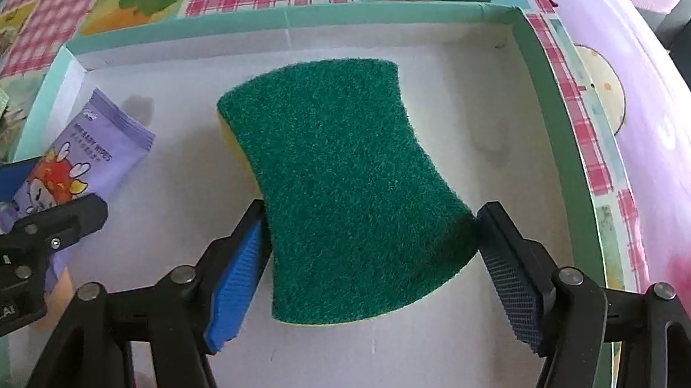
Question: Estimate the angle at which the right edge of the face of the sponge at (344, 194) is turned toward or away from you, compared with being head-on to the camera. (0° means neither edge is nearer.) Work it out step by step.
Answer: Normal (right, down, forward): (0.10, -0.33, -0.94)
Result: Away by 6 degrees

